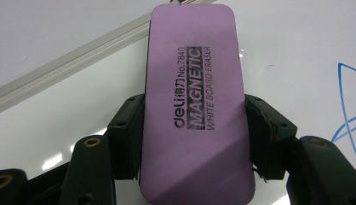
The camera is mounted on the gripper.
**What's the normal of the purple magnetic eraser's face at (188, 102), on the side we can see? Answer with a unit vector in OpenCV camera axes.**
x=0.00, y=-0.32, z=-0.95

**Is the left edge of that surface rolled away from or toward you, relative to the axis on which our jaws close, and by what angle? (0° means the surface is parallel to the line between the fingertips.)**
1 degree away from me.

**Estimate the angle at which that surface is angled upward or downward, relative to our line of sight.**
19 degrees upward.

